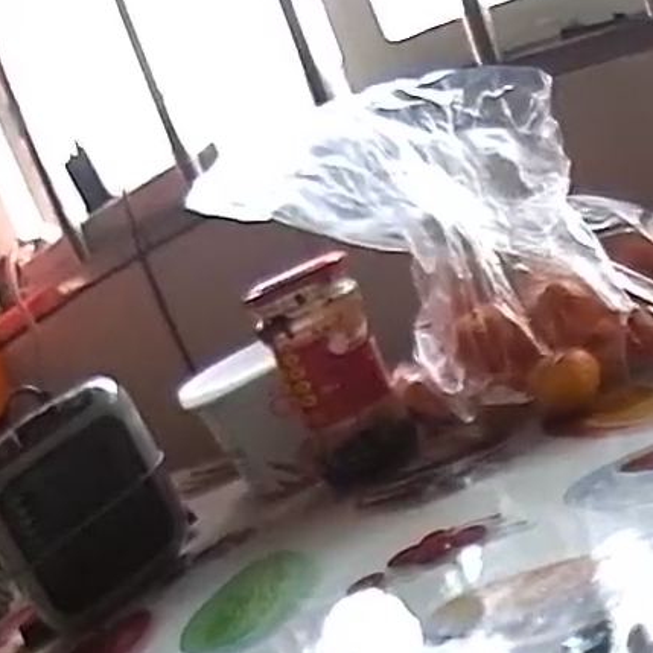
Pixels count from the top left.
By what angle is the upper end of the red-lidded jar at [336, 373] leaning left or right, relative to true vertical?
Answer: Right by 1 deg.
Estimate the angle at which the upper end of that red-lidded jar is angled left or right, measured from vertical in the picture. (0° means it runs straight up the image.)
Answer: Left by 23 deg.
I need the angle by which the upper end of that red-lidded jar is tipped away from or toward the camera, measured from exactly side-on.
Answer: Toward by 11 deg.
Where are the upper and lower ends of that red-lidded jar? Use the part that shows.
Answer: [291, 267] and [383, 480]
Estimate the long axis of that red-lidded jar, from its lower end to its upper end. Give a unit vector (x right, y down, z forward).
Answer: [-0.40, -0.90, -0.14]
